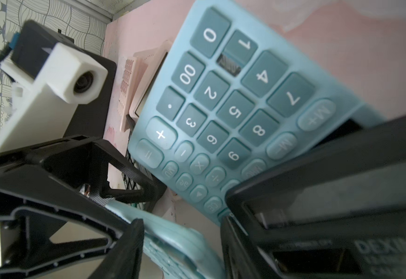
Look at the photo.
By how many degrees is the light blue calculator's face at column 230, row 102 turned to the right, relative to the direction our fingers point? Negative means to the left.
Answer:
-19
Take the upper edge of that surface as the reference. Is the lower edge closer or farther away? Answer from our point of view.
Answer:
Farther away
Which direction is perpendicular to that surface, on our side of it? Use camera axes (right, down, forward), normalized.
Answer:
(-0.21, 0.39, -0.90)
